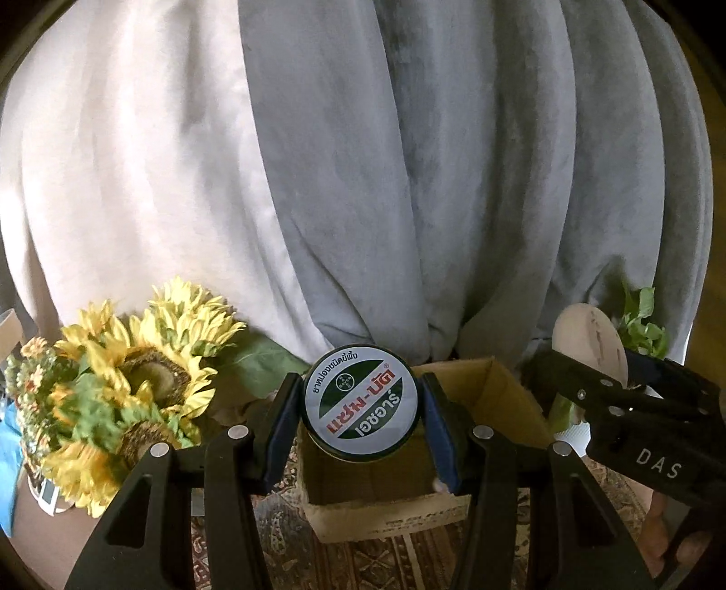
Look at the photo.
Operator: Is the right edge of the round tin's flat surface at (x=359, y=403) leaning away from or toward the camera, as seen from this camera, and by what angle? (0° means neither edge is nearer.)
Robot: Toward the camera by 1 deg
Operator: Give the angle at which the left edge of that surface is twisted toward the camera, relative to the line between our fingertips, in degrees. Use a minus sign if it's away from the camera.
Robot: -1
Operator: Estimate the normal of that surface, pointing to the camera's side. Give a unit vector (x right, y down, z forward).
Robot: [0.00, -0.50, -0.87]
